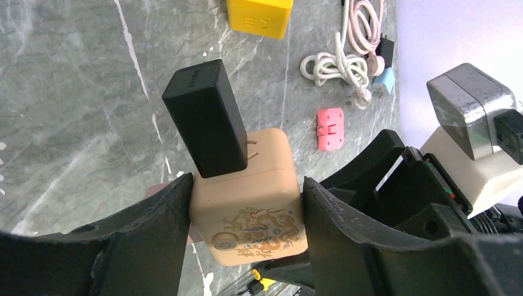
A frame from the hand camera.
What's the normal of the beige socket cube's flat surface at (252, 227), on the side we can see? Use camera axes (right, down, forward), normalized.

x=0.02, y=0.52, z=-0.85

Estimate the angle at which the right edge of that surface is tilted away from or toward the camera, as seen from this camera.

0°

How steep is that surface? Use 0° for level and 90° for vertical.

48°

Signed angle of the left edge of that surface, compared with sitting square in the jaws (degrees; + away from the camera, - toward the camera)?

-2

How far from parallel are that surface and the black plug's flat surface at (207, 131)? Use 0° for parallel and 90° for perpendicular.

7°

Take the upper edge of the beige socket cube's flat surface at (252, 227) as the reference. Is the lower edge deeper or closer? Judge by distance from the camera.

Deeper

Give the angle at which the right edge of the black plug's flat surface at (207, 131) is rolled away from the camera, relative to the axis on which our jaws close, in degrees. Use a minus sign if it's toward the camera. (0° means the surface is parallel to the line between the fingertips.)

6

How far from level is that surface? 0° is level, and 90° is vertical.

47°

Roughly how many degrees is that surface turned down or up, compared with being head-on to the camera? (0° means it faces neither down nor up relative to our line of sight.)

33° down

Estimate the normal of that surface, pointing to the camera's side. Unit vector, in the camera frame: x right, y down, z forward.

x=0.10, y=0.60, z=-0.80

